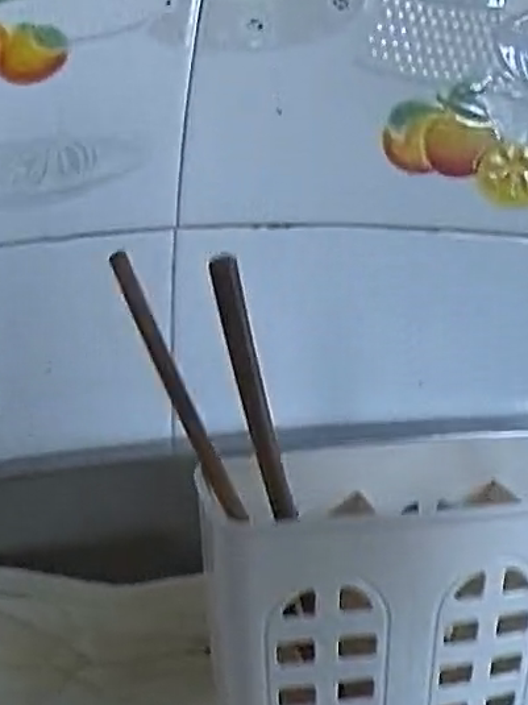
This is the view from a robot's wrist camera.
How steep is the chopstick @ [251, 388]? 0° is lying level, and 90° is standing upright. 65 degrees.
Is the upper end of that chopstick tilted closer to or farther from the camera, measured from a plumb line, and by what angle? Closer by 23 degrees.
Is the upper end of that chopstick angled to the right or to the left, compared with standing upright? Left.
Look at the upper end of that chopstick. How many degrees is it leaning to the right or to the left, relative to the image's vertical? Left by 14 degrees.
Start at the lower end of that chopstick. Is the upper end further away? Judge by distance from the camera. No.
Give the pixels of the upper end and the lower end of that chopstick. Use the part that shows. [220, 254] and [286, 522]
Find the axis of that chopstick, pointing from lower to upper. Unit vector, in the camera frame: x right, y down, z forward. x=-0.19, y=-0.79, z=-0.58
